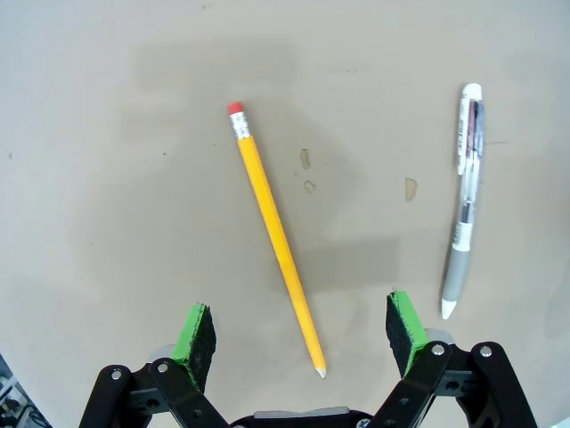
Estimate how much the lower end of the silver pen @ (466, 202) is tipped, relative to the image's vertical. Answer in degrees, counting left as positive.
6
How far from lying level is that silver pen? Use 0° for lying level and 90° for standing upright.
1°
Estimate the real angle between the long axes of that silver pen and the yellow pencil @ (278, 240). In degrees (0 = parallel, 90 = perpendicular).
14°
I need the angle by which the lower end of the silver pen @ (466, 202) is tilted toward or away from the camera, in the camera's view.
16° away
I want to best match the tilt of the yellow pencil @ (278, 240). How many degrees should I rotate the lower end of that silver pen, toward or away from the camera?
turn it 8° away from the camera
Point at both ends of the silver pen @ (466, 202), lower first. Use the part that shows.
(447, 319) and (470, 82)
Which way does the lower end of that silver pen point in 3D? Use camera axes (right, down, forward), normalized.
[0.05, 0.95, 0.30]
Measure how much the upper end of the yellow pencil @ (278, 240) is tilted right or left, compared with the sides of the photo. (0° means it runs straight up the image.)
19° left
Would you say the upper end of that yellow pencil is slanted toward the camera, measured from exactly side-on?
yes
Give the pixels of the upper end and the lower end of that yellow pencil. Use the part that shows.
(233, 103) and (325, 376)
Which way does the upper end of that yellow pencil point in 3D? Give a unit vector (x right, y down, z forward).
[-0.29, -0.90, -0.31]
